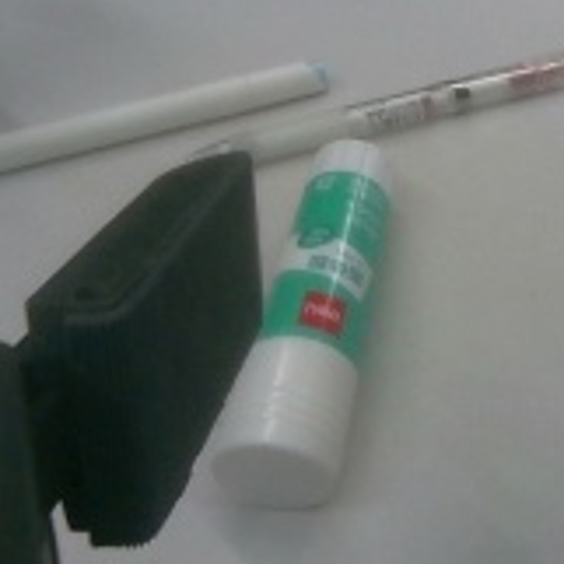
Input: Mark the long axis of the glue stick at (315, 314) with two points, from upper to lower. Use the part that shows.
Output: (358, 141) and (268, 507)
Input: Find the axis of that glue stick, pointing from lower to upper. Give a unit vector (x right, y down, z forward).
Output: (0.22, -0.76, 0.61)
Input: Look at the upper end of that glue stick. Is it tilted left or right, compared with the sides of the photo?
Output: Right
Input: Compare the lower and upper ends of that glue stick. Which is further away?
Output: Upper
